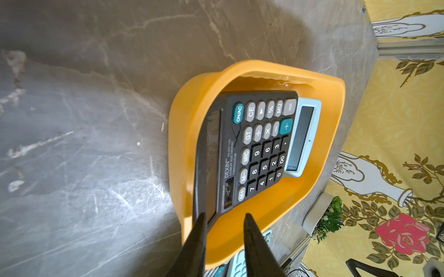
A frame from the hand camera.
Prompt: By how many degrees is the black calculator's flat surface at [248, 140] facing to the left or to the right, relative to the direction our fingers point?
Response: 36° to the right

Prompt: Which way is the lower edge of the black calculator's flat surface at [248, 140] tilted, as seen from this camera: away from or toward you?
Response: away from me

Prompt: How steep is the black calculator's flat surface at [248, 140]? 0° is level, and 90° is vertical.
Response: 2°

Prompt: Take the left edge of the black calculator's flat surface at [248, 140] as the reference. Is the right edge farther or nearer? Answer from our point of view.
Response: farther

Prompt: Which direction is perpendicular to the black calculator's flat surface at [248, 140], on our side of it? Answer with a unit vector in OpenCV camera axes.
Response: (0.58, 0.34, -0.74)

